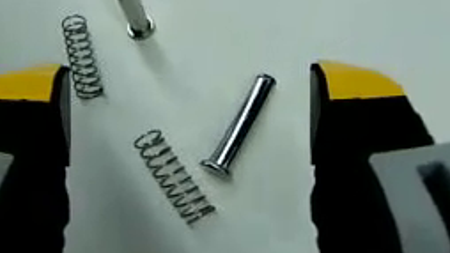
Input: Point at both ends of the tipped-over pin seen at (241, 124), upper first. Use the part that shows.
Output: (268, 74) and (212, 173)
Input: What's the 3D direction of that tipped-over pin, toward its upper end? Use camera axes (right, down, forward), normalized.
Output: (0.46, -0.84, 0.28)
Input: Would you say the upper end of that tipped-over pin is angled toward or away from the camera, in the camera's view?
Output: Away.
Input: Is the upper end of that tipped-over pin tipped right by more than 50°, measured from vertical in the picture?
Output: No.
